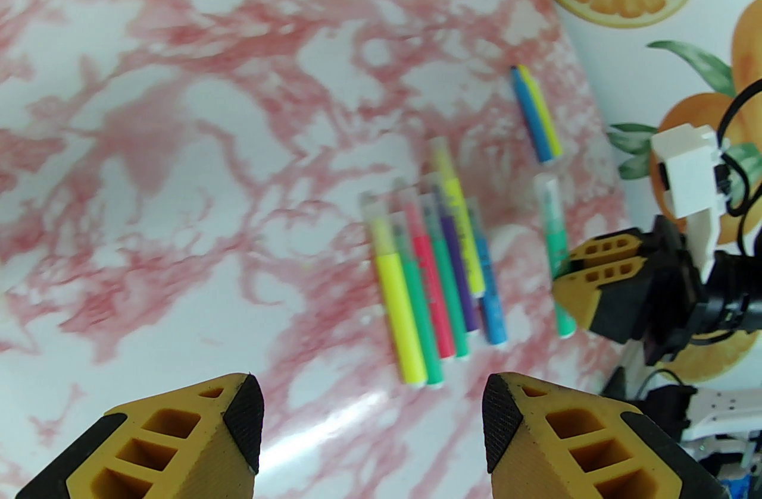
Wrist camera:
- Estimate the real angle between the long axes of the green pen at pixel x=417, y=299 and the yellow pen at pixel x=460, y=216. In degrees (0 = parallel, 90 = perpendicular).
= 2 degrees
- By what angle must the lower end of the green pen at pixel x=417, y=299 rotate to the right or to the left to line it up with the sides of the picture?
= turn it left by 13 degrees
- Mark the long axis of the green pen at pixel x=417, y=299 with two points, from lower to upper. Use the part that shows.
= x=437, y=385 and x=397, y=212
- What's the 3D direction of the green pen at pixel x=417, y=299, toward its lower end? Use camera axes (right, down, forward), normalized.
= (0.23, 0.97, 0.02)
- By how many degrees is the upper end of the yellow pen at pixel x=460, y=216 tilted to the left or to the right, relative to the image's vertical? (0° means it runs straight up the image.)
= left by 16 degrees
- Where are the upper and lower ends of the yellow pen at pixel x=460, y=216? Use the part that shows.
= x=437, y=137 and x=481, y=296
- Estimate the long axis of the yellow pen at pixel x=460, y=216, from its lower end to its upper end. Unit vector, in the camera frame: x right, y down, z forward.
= (-0.26, -0.97, -0.01)
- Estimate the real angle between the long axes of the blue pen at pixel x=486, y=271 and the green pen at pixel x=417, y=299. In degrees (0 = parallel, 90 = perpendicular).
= 3 degrees
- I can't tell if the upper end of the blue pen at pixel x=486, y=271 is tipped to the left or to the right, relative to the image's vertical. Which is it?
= left
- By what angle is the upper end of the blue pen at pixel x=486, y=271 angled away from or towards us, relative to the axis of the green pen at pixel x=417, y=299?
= away by 1 degree
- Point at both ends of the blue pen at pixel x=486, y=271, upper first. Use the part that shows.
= x=472, y=198 and x=497, y=344
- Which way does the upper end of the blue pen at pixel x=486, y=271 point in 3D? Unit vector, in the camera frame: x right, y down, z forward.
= (-0.18, -0.98, -0.02)
